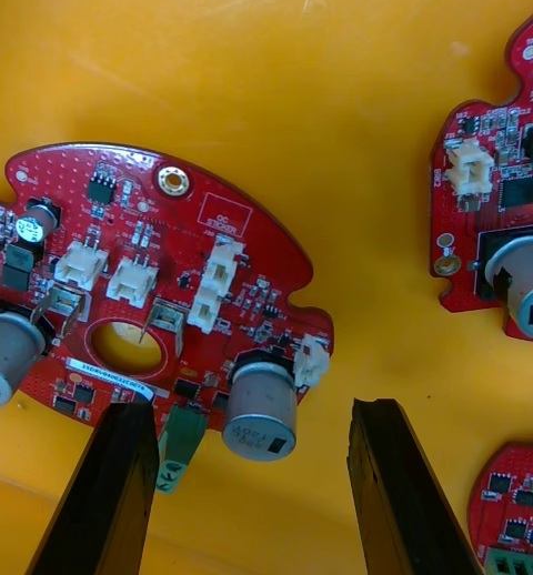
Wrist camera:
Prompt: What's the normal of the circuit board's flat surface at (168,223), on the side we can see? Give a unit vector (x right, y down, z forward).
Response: x=-0.08, y=0.64, z=-0.77

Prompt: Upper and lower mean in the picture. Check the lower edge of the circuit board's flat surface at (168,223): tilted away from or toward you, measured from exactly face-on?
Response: away from me

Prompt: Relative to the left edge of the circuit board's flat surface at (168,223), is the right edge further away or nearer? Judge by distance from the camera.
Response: nearer

